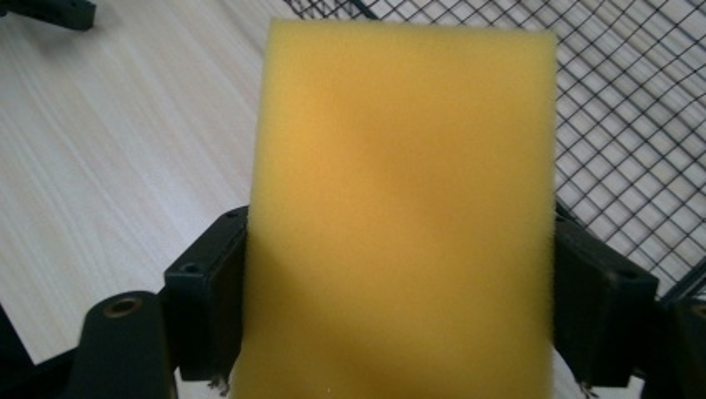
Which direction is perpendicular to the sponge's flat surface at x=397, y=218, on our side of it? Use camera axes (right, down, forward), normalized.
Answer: x=-0.03, y=-0.04, z=-1.00
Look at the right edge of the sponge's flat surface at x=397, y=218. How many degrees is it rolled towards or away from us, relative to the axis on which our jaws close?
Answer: 2° towards us
